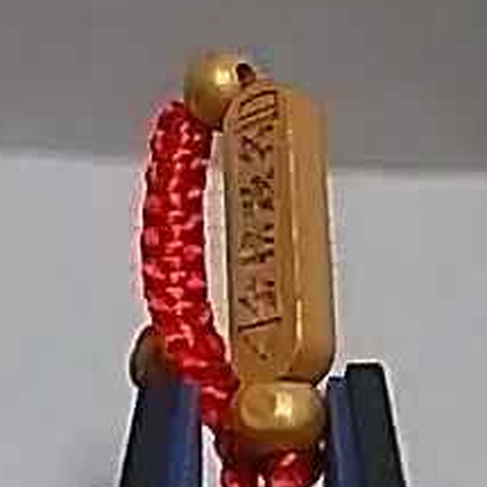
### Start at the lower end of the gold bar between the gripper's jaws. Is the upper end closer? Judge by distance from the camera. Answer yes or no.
No

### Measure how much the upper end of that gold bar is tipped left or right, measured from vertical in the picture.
Left by 1 degree

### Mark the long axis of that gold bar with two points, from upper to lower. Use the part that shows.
(270, 82) and (275, 385)

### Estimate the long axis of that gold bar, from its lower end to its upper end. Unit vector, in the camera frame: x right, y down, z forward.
x=0.00, y=-0.86, z=0.51

